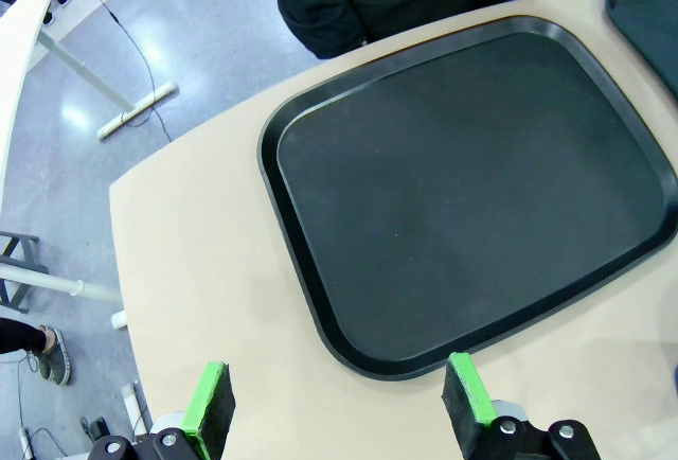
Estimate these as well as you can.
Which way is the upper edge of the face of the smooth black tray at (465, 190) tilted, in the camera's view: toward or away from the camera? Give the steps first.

Normal (right, down, forward): x=-0.21, y=-0.29, z=-0.93
Result: away

